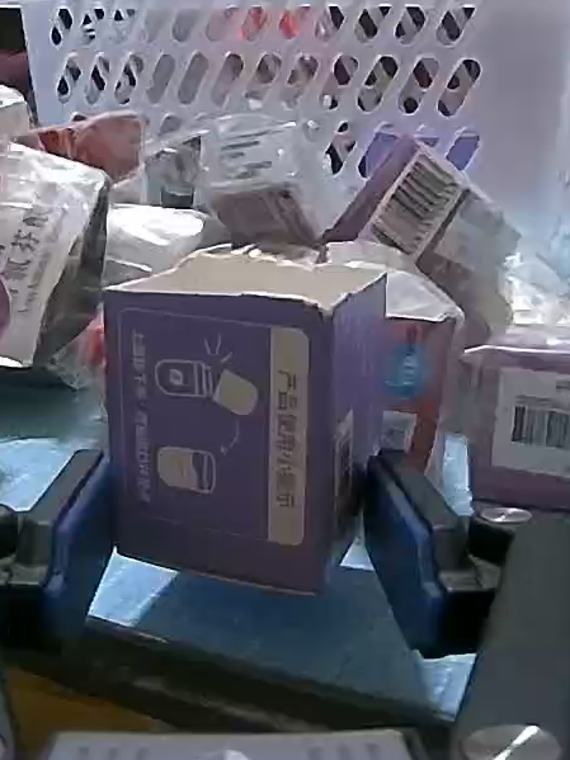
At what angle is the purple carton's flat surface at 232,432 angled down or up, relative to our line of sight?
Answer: 11° down
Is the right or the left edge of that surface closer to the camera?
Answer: right
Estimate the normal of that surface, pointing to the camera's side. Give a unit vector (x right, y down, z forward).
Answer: (-0.30, 0.13, -0.94)
